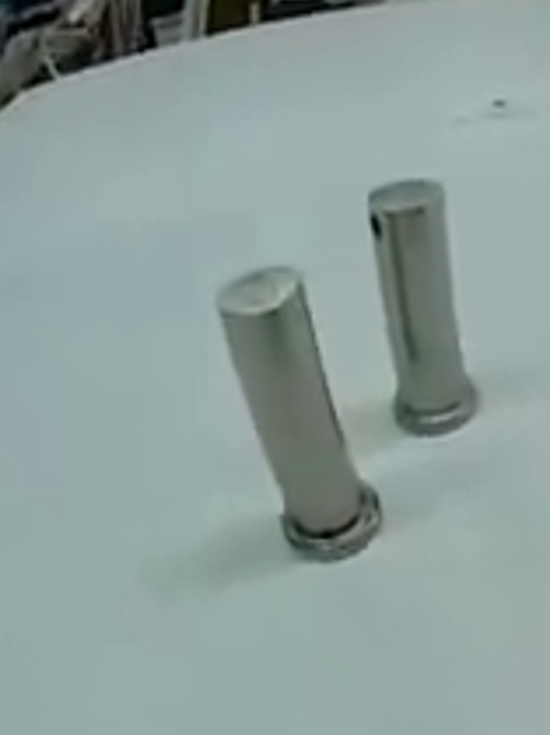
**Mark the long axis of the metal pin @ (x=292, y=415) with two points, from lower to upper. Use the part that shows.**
(x=345, y=554) and (x=251, y=272)

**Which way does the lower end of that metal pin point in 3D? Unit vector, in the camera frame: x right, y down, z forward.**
(0.27, 0.81, 0.52)

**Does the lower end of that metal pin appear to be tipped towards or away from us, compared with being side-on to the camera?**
Away

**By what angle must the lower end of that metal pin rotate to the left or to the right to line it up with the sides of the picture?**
Turn it left by 18 degrees

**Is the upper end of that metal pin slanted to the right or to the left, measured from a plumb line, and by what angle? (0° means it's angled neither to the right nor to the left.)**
0 degrees

